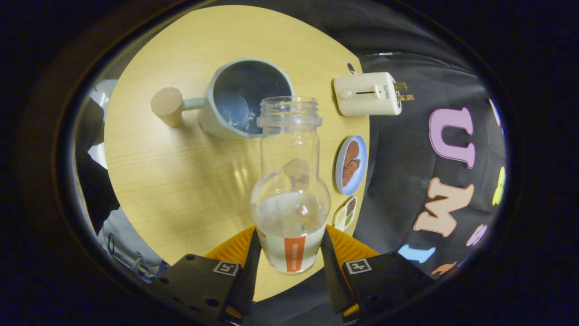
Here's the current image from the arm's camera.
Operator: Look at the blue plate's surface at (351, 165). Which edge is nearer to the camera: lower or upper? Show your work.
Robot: Normal (right, down, forward): (0.66, 0.11, -0.74)
Result: Upper
